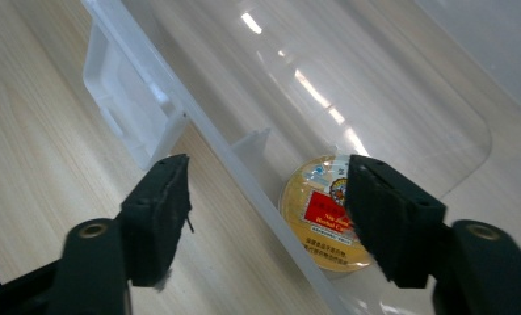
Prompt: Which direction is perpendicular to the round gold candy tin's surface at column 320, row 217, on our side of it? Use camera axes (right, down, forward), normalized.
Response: [0.05, -0.19, -0.98]

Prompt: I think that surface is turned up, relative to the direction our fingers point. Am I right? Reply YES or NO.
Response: YES

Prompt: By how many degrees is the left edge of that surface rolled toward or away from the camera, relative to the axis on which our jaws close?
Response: away by 1 degree

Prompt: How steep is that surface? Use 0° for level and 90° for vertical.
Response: 2 degrees

